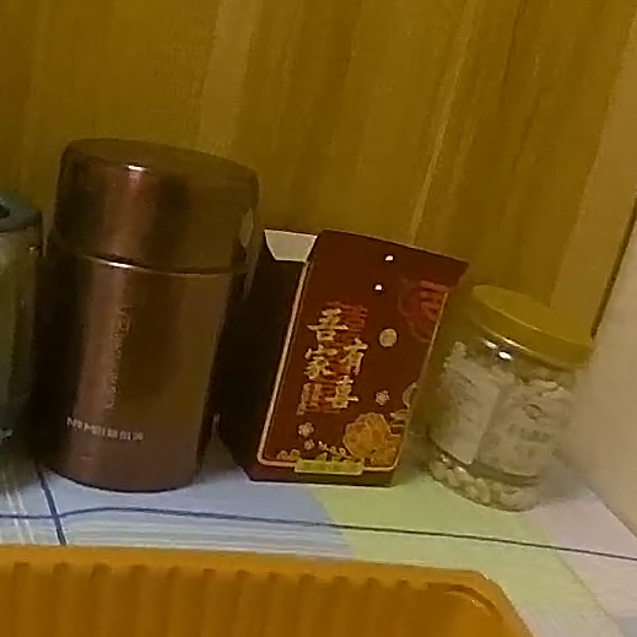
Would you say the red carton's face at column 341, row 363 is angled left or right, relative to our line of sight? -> right
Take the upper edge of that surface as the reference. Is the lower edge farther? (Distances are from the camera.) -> yep
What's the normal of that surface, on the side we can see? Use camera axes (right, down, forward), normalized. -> x=0.43, y=0.36, z=-0.83
